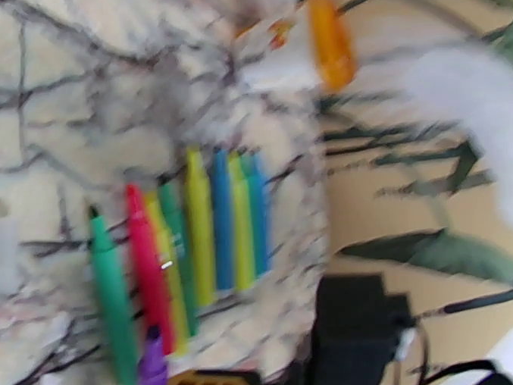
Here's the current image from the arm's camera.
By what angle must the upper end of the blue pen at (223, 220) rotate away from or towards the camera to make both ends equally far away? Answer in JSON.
{"turn": "towards", "degrees": 1}
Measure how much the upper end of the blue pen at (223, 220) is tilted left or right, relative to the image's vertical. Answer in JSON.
{"direction": "left", "degrees": 2}
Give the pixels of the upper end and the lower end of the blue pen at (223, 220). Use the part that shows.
(219, 150) and (224, 291)
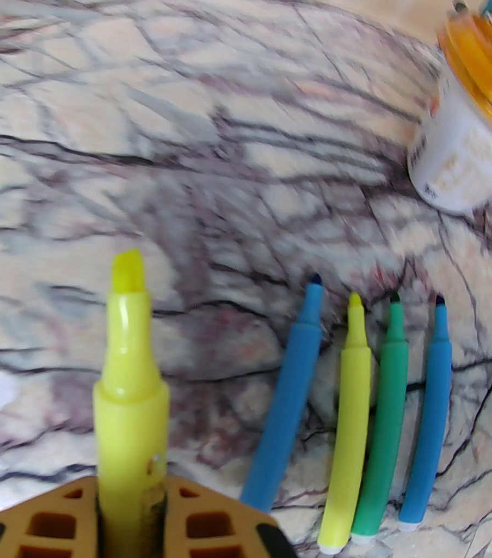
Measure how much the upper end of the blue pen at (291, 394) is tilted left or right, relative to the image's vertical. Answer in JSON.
{"direction": "right", "degrees": 16}
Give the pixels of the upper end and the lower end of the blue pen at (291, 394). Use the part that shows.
(317, 274) and (250, 508)
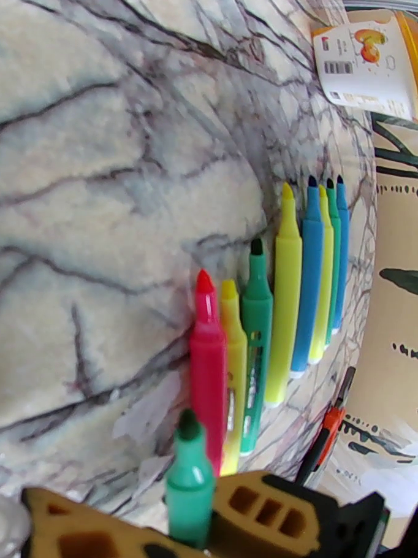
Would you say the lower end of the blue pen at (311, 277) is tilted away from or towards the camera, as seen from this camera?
Away.
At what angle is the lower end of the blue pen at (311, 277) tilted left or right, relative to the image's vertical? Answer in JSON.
{"direction": "left", "degrees": 5}
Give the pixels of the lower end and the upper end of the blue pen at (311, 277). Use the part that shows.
(296, 378) and (312, 176)
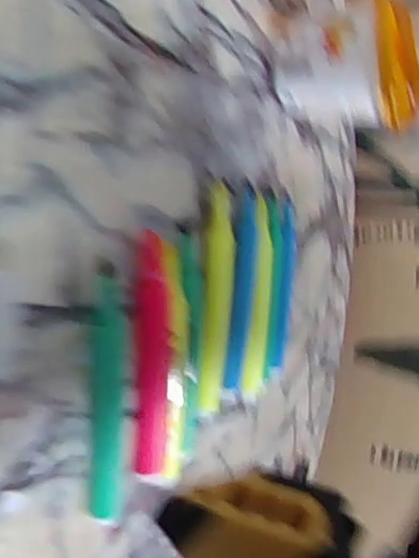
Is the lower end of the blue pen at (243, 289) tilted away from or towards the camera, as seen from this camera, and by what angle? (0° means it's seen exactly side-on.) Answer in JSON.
{"direction": "none", "degrees": 0}
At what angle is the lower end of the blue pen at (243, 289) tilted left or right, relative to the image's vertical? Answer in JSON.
{"direction": "left", "degrees": 5}
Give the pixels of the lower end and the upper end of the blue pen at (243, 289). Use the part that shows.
(230, 390) and (248, 188)
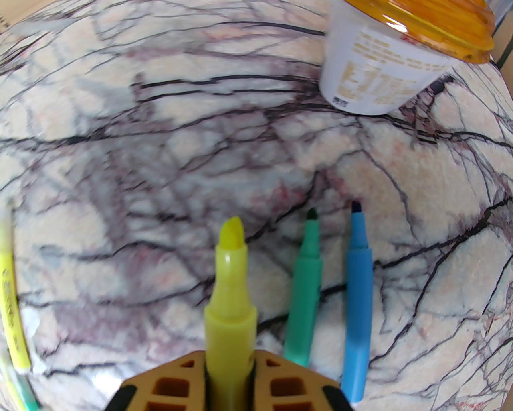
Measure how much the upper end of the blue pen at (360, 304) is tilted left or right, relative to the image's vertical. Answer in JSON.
{"direction": "right", "degrees": 1}
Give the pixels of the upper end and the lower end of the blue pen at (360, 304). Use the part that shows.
(354, 201) and (351, 404)
